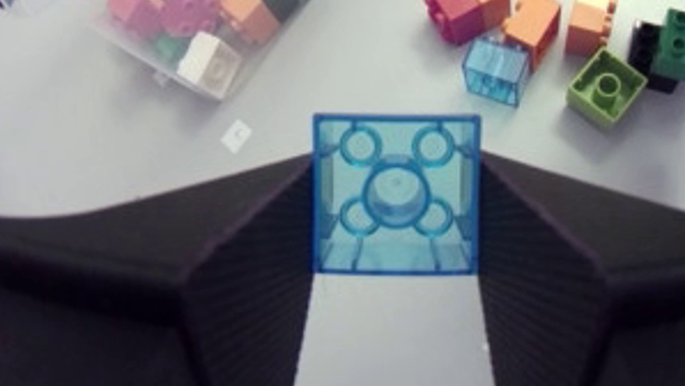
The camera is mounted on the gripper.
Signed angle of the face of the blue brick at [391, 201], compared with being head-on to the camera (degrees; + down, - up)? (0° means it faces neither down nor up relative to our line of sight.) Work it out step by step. Normal (right, down, forward): x=-0.14, y=0.01, z=-0.99
Result: 1
